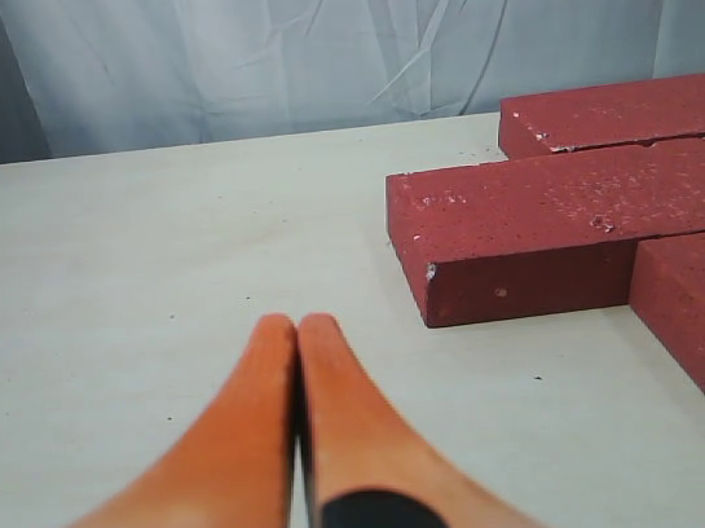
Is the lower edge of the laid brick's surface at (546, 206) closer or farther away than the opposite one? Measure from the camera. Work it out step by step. Normal (right, down, forward): [-0.05, -0.82, -0.57]
Result: closer
